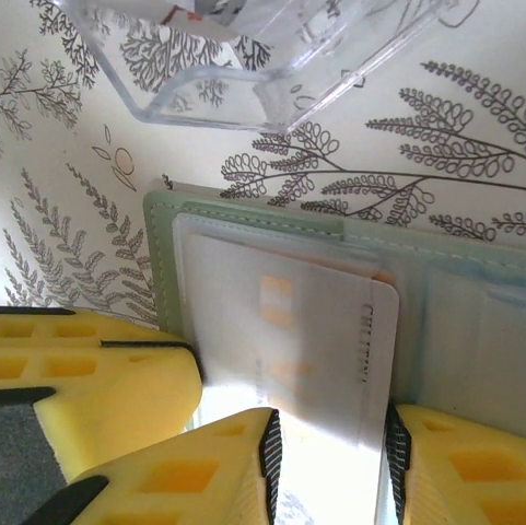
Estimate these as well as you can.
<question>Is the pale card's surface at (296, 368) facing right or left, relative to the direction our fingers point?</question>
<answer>Left</answer>
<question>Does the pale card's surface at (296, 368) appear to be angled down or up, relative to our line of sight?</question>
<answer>Down</answer>
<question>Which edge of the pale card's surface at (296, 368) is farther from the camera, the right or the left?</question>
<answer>Left</answer>
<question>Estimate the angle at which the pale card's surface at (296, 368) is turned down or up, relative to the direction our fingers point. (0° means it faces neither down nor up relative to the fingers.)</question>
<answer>5 degrees up</answer>
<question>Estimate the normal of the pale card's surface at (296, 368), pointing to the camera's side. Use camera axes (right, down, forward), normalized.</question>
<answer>[-0.64, 0.29, -0.71]</answer>
